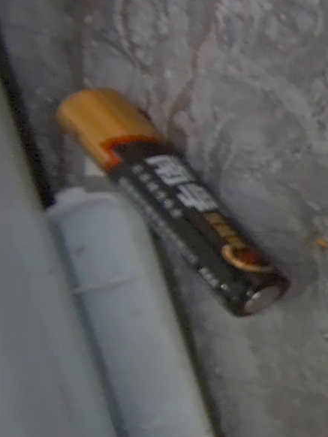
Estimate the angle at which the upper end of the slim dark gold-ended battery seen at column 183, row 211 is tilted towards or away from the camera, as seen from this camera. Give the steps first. Ends: upper column 76, row 93; lower column 269, row 306
Axis, lower to upper (right, down, forward): x=-0.49, y=-0.71, z=0.49
Result: 30° away from the camera
